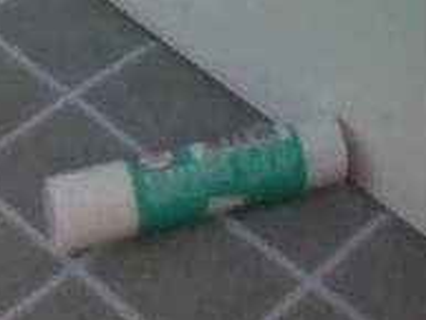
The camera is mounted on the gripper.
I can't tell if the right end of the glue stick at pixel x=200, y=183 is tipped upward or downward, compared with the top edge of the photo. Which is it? Upward
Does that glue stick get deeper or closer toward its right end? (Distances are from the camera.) Deeper
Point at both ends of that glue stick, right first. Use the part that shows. x=348, y=147 and x=45, y=222
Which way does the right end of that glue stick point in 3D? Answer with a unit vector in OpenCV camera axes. (0.95, -0.21, 0.25)
